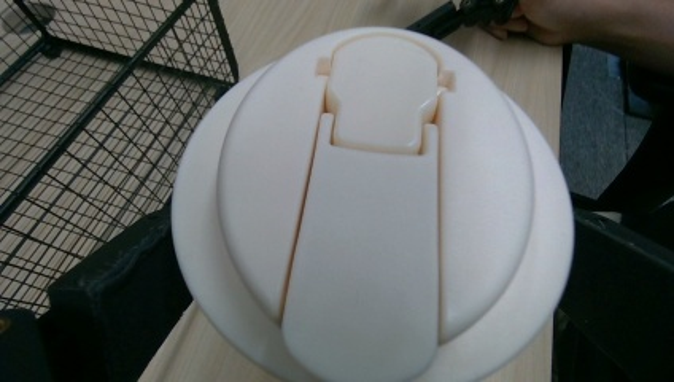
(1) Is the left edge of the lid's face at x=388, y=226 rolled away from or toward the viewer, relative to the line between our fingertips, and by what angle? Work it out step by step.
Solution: Normal (right, down, forward): (-0.01, -0.43, -0.90)
Line between the fingertips: (1.00, 0.01, 0.00)
Result: away by 1°
